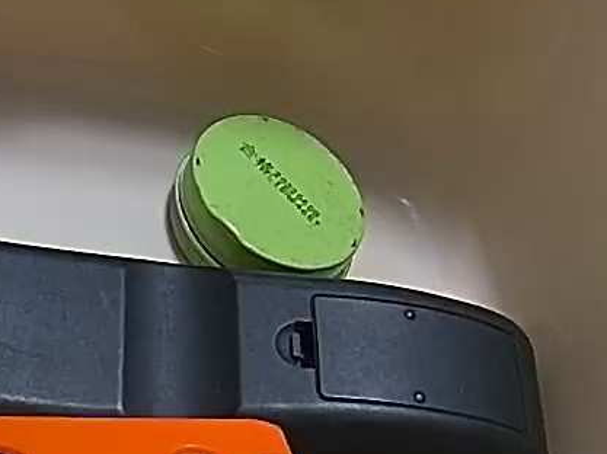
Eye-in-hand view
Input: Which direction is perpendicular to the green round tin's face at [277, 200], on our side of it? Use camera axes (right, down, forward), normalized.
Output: x=0.39, y=-0.57, z=-0.72
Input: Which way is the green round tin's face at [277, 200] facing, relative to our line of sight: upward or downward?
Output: up
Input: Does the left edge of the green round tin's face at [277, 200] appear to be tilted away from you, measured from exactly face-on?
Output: no
